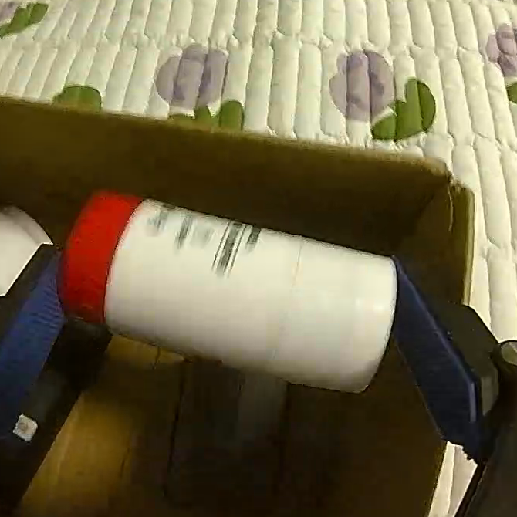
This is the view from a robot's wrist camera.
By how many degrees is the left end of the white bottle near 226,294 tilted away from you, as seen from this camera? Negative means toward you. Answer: 4
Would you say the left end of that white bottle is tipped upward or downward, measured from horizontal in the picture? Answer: up
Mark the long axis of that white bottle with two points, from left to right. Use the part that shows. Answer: 66,244 and 390,331
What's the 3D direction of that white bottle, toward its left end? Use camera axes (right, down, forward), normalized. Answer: [-0.97, -0.25, 0.02]
